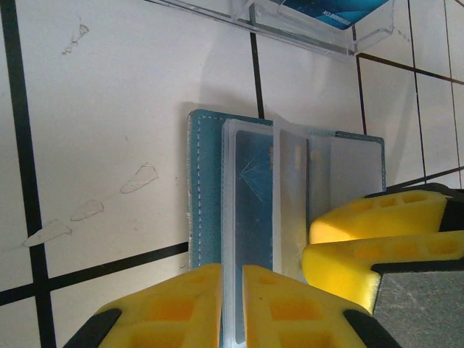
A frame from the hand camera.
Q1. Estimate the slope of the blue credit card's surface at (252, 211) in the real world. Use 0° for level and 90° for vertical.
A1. 7 deg

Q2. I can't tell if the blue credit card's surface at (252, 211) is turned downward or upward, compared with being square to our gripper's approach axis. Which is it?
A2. upward

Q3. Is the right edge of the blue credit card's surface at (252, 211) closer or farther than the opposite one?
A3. farther

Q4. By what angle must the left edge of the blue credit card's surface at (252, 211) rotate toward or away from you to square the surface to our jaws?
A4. turn it 30 deg away from me

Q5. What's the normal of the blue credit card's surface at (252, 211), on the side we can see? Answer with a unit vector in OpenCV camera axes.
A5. (0.50, -0.04, -0.86)

